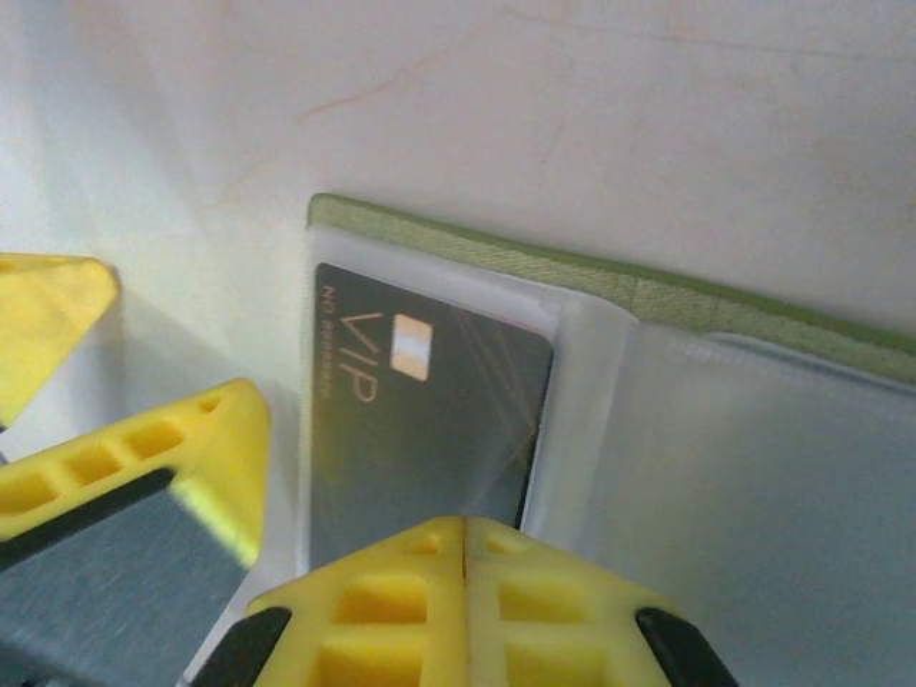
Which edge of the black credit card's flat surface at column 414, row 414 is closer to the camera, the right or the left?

The right edge

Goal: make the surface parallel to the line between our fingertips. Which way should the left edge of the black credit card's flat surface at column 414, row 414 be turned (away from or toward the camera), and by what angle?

Turn it toward the camera by 36 deg

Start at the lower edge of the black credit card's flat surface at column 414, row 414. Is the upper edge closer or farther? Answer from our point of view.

Closer

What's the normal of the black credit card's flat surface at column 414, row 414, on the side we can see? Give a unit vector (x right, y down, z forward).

(-0.59, 0.22, -0.78)

